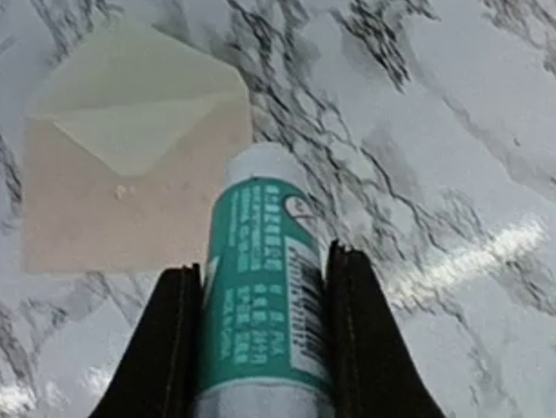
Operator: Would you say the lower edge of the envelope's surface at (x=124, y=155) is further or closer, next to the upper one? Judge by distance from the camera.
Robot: Closer
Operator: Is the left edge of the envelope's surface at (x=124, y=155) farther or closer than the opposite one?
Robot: Farther
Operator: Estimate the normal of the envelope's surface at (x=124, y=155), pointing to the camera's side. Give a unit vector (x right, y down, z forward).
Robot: (-0.11, -0.17, -0.98)
